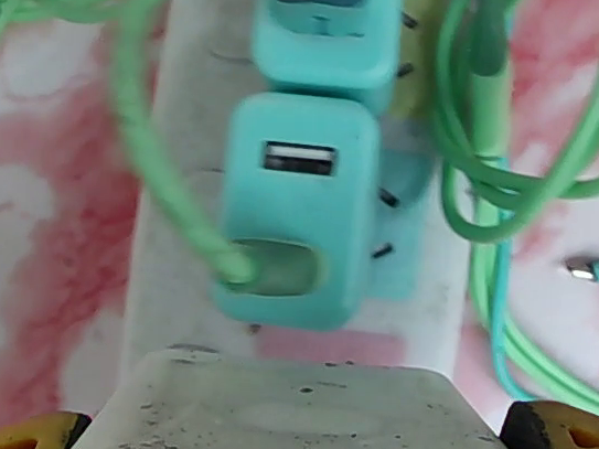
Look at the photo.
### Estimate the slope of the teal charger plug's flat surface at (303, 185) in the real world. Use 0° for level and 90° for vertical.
1°

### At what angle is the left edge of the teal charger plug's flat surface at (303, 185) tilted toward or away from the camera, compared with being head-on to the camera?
away by 3°

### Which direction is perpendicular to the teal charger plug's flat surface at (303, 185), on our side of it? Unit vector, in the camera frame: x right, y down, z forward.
[-0.07, 0.01, -1.00]

